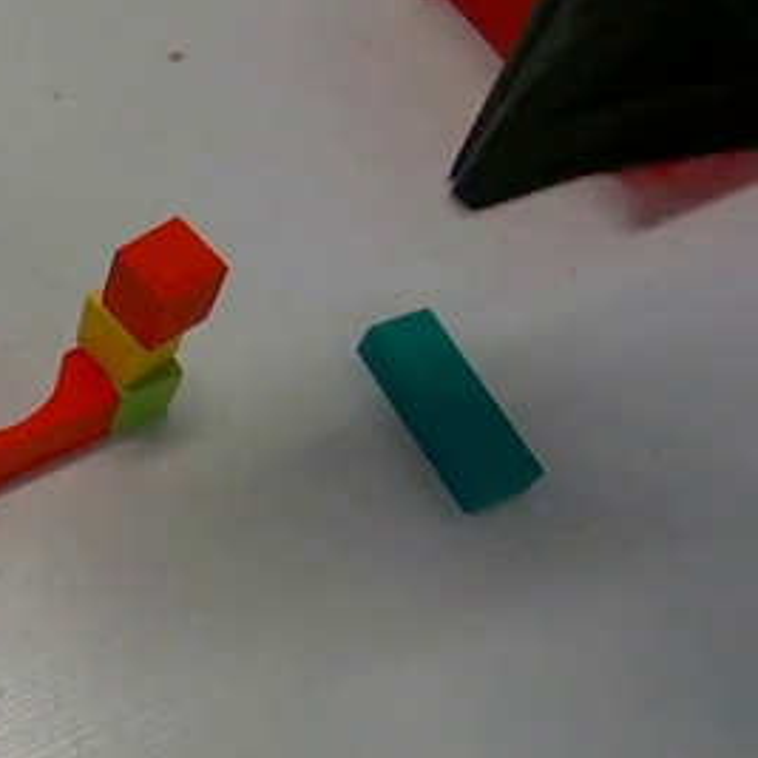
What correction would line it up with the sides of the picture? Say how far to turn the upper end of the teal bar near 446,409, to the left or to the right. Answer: Turn it 34° right
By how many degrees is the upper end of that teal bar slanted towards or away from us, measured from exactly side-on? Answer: 17° away
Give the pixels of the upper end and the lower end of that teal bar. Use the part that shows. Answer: 384,320 and 508,500
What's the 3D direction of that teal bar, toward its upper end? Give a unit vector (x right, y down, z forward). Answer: [-0.51, -0.79, 0.34]
